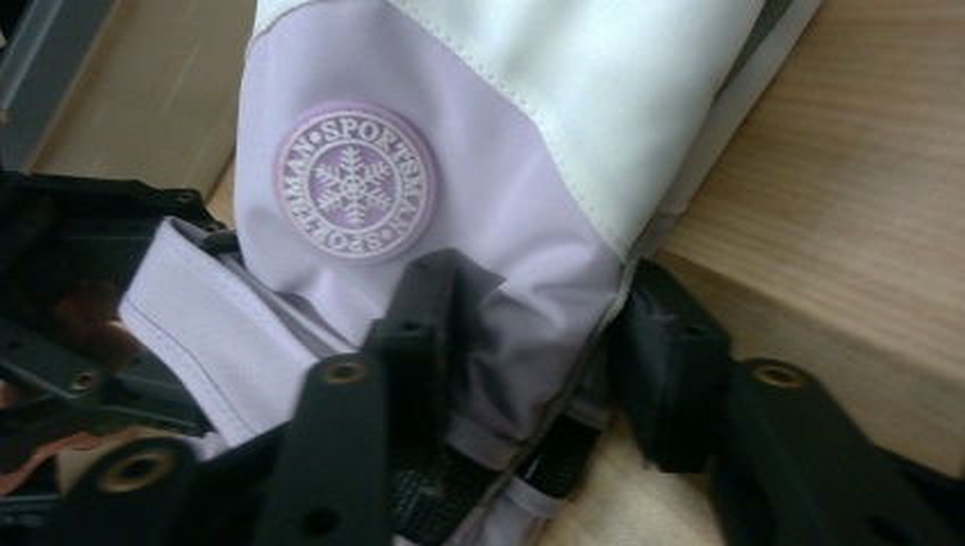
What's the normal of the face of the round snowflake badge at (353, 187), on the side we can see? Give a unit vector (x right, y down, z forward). [-0.01, 0.26, -0.97]
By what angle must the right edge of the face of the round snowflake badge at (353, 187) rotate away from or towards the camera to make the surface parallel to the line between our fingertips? turn it 1° away from the camera
